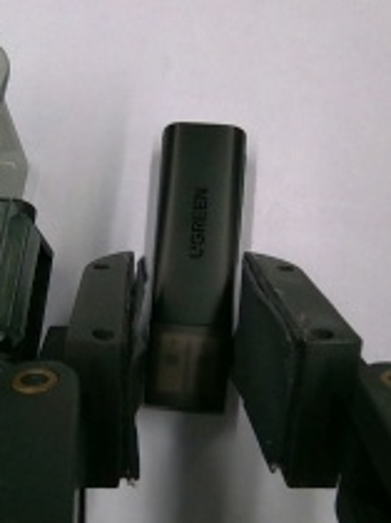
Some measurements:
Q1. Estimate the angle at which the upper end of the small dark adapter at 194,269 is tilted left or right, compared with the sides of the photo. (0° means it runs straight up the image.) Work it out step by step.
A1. Ends: upper 206,124; lower 182,411
Result: Right by 5°.

